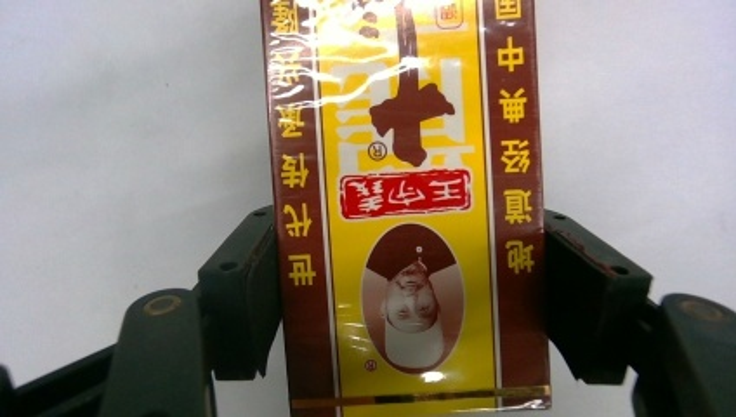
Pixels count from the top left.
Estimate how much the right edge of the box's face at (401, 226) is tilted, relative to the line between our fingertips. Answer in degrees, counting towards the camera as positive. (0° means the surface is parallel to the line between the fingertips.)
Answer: 0
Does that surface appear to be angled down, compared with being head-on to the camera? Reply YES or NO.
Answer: YES
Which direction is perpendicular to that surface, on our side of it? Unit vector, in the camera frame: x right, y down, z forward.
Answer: x=0.00, y=0.09, z=-1.00
